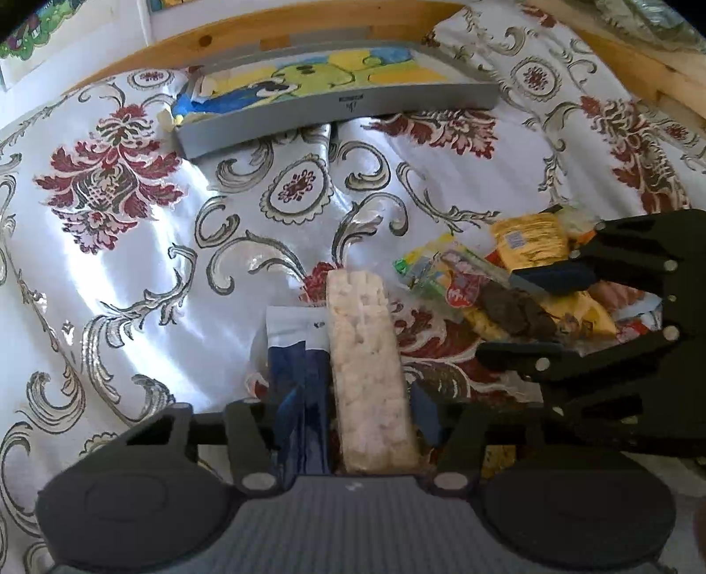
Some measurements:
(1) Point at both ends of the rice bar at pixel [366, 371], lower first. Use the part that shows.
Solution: [384, 474] and [349, 267]
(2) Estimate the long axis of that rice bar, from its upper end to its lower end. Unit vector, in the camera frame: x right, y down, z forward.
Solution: x=0.12, y=0.69, z=-0.72
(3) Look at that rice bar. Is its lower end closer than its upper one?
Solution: yep
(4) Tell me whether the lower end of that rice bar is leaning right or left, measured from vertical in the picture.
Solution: right
